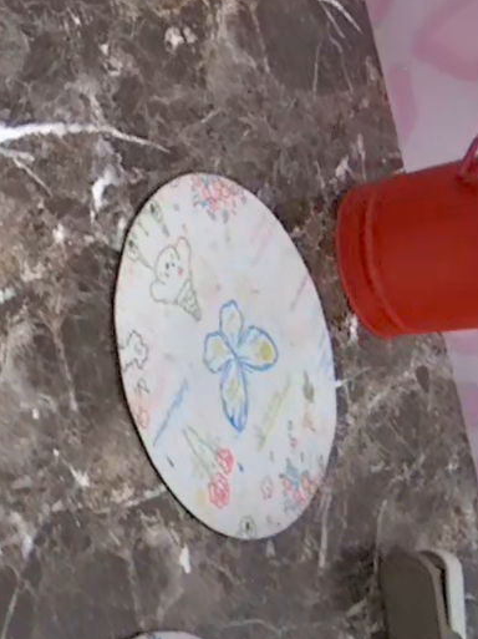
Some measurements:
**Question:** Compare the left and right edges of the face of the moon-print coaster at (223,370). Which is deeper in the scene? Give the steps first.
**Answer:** Normal (right, down, forward): x=0.83, y=-0.12, z=-0.54
Result: The right edge

